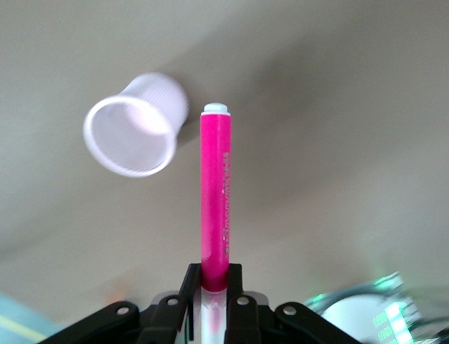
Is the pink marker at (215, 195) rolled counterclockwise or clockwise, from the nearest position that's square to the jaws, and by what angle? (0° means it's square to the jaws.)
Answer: 3 degrees clockwise
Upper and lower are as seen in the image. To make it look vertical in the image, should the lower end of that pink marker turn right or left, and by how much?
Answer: turn it 1 degree right
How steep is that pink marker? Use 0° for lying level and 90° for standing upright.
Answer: 22 degrees
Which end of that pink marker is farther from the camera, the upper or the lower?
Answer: lower
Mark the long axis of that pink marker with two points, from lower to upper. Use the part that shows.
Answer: (214, 291) and (217, 103)
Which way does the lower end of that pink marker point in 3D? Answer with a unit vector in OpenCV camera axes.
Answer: x=-0.03, y=0.98, z=0.21
